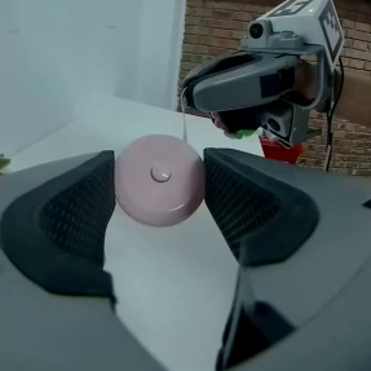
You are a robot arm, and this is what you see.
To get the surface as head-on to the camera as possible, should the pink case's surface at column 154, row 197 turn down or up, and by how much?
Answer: Turn it down by 7 degrees.
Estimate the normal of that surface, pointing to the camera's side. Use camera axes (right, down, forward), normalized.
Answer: x=0.18, y=-0.18, z=-0.97
